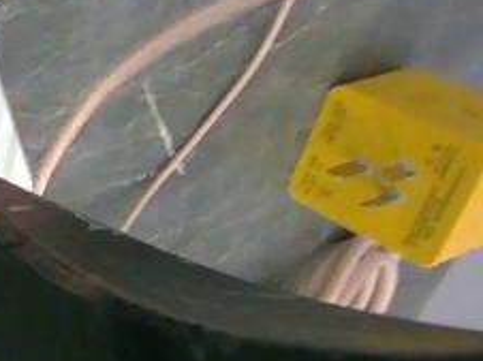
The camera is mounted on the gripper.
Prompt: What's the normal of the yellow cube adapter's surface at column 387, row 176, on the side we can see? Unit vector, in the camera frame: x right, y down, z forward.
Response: [-0.50, 0.23, -0.84]

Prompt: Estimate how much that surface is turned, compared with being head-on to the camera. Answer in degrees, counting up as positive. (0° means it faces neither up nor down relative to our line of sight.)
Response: -14

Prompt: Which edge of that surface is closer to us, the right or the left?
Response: right

